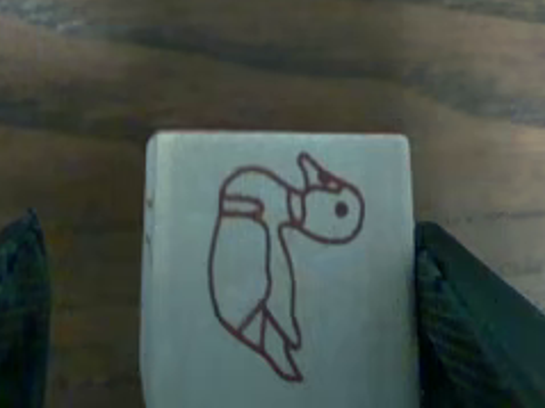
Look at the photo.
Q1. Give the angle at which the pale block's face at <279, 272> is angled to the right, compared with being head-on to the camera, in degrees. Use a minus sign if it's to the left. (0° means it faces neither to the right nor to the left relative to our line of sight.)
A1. 11

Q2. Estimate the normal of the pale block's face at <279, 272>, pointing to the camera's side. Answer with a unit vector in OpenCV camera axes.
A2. (0.18, 0.03, -0.98)

